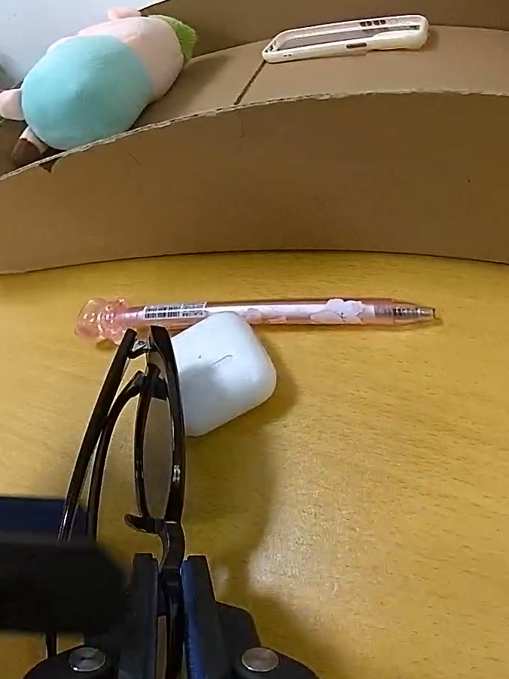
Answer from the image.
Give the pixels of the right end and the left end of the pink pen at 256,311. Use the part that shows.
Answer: 436,316 and 75,321
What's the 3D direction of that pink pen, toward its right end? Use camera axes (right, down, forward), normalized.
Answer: x=0.96, y=0.00, z=-0.26
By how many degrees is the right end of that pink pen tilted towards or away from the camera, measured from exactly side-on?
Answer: towards by 18°
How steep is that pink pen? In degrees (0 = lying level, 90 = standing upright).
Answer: 4°
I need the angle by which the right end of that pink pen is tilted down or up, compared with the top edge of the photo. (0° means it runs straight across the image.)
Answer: up by 1°
